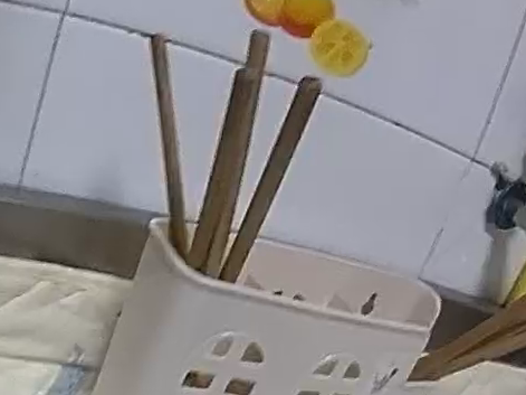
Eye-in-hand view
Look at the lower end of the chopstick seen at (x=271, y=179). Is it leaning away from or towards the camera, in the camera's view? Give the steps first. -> Ends: lower (x=225, y=281); upper (x=314, y=77)
Axis, upper to lower (right, down, forward): x=-0.35, y=0.77, z=0.53
Result: away from the camera
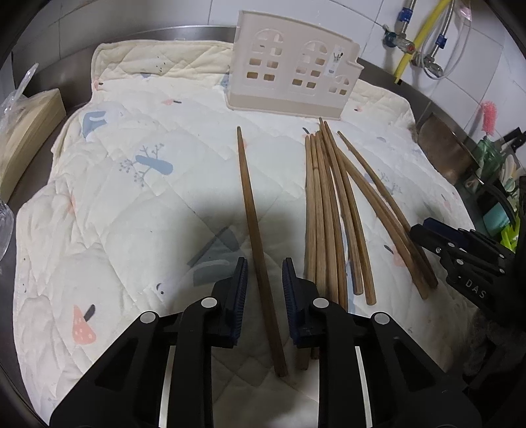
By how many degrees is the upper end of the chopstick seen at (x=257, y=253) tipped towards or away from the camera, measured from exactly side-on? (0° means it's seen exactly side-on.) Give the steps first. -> Ends: upper (x=237, y=126); lower (x=281, y=376)
Axis, lower to upper (right, down, forward): x=-0.17, y=-0.82, z=0.55
Result: 35° away from the camera
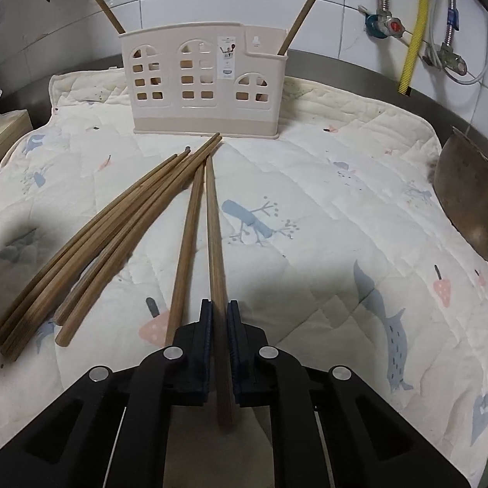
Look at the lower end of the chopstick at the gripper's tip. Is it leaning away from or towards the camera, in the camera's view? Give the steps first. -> Ends: lower (x=226, y=427); upper (x=209, y=156)
Axis, upper to lower (right, down, forward): x=0.12, y=0.76, z=-0.63
Result: towards the camera
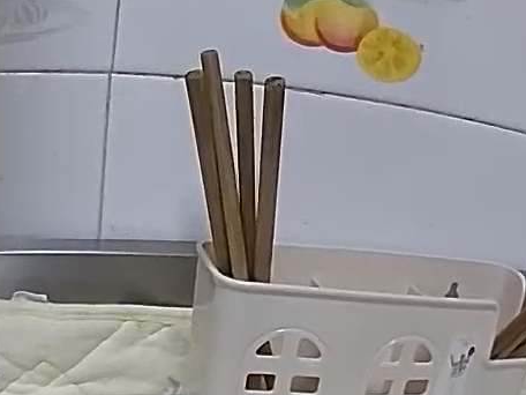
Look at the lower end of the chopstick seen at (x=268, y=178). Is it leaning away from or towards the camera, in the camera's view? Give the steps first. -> Ends: lower (x=261, y=281); upper (x=275, y=76)
Axis, upper to lower (right, down, forward): x=-0.05, y=0.79, z=0.61
Result: away from the camera
